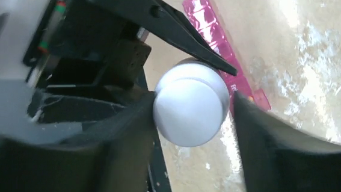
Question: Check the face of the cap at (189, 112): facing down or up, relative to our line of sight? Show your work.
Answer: Normal (right, down, forward): (-0.21, 0.21, -0.96)
Result: Down

